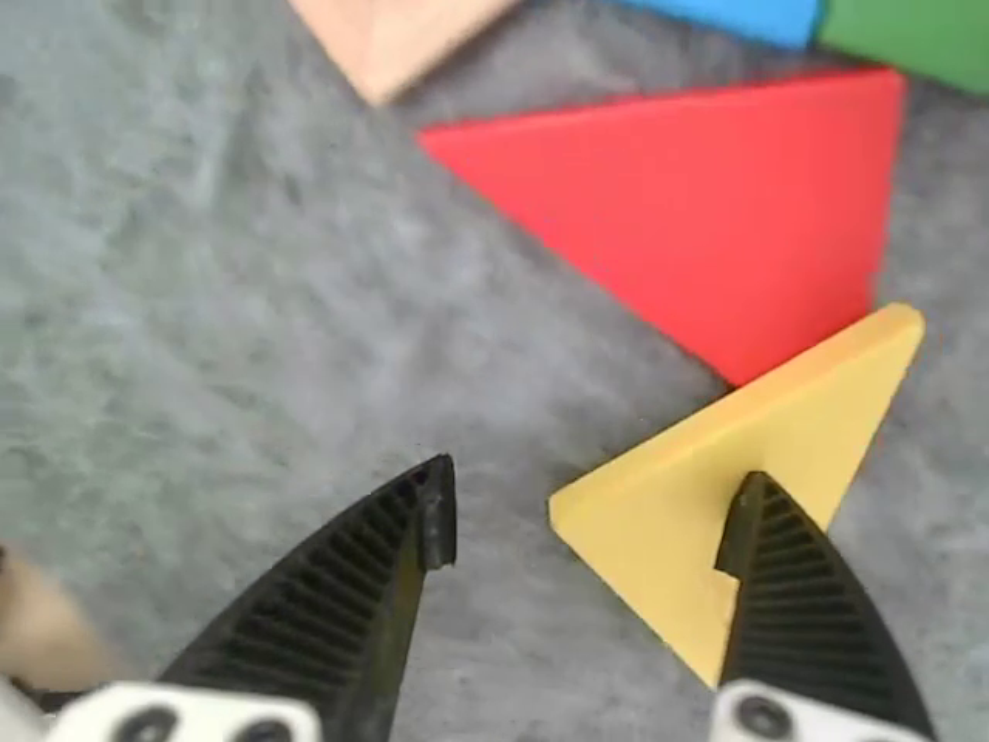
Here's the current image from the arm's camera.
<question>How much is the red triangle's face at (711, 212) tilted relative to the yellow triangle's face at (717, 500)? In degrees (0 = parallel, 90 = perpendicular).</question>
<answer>7 deg</answer>
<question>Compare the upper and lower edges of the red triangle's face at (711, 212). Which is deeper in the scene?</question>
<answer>the lower edge</answer>
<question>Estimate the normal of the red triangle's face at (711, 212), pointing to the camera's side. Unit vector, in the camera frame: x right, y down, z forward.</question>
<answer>x=0.04, y=0.45, z=-0.89</answer>
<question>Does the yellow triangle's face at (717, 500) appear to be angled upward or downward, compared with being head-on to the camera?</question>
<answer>down</answer>
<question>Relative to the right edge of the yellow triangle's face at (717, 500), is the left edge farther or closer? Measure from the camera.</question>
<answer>closer</answer>
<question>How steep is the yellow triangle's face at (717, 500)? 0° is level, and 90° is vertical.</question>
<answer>7 deg</answer>
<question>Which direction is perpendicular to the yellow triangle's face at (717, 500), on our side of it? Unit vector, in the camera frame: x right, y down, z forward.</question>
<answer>x=0.17, y=0.46, z=-0.87</answer>
